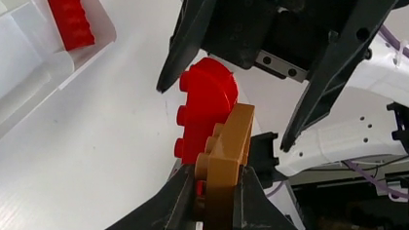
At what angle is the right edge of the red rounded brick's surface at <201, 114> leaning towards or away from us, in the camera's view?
towards us by 16 deg

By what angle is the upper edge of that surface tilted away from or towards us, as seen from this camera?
towards us by 18 deg

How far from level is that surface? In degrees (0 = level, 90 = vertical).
83 deg

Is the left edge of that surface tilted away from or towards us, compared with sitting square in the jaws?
away from us

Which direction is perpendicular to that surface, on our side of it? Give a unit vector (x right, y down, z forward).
(-0.26, 0.29, -0.92)

